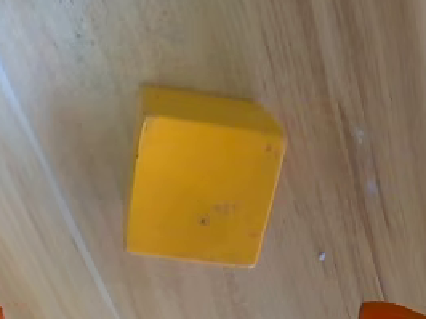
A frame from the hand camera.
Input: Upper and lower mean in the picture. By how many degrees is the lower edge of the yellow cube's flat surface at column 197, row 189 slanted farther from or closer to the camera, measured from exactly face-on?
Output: Farther from the camera by 21°.
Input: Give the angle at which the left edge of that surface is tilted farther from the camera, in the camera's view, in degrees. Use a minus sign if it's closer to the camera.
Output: -5
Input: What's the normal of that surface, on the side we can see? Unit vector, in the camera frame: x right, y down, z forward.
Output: x=0.10, y=0.31, z=-0.95
